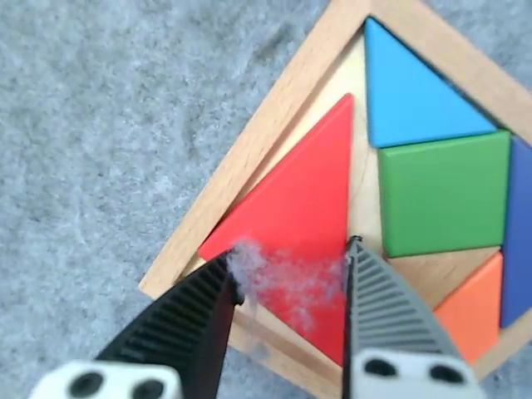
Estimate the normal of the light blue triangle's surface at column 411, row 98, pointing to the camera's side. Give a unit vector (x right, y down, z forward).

[-0.10, 0.35, -0.93]

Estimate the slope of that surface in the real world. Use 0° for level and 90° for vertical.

2°

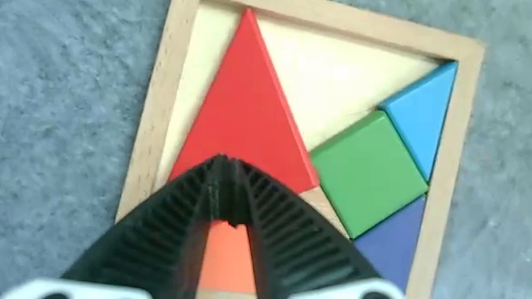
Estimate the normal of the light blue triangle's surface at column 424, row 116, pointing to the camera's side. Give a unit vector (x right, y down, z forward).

[0.17, 0.09, -0.98]

